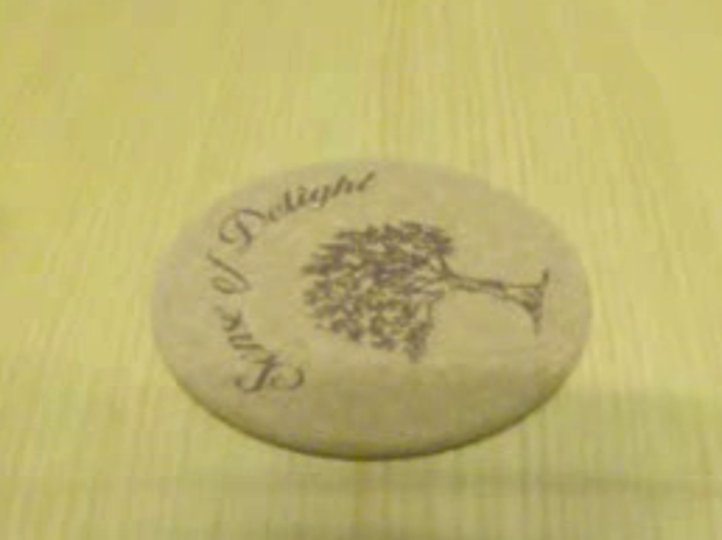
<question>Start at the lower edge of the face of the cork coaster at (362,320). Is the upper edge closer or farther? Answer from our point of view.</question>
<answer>Farther</answer>
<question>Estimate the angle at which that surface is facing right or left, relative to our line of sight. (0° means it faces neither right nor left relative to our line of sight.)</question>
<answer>Right by 1°</answer>
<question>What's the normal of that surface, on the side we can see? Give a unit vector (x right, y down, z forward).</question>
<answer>x=0.01, y=-0.70, z=-0.71</answer>
